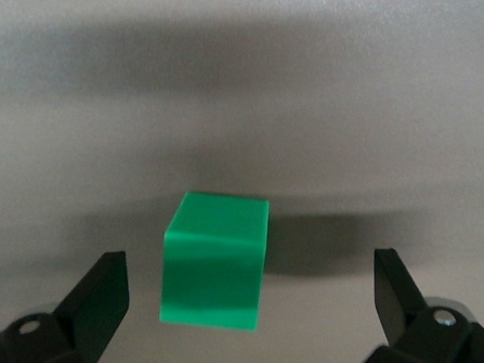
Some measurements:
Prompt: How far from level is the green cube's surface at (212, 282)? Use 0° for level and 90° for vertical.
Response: 2°

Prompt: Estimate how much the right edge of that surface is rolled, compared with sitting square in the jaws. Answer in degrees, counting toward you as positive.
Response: 2

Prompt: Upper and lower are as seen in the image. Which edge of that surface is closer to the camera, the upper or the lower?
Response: Upper

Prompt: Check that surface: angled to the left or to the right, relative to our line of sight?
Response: Left

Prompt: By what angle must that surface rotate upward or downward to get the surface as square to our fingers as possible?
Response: Turn it 4° up

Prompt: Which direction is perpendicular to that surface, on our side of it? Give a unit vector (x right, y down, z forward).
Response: x=-0.11, y=0.36, z=-0.93

